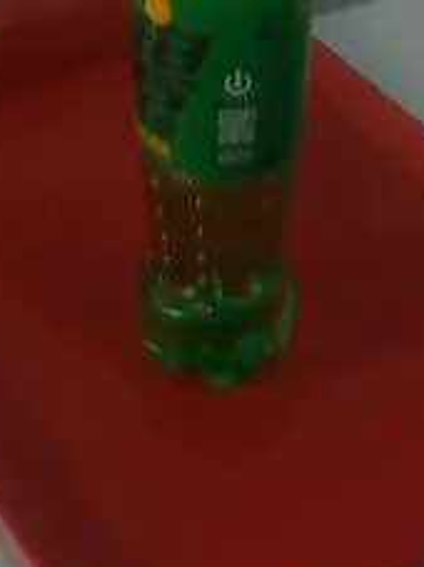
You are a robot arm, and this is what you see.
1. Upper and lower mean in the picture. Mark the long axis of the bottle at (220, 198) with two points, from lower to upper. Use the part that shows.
(218, 383) and (222, 0)
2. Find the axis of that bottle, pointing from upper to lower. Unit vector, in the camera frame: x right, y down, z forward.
x=0.00, y=0.70, z=0.71
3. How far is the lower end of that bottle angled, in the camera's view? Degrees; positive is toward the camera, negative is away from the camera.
-43
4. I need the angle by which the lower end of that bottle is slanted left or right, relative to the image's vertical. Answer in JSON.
{"direction": "left", "degrees": 1}
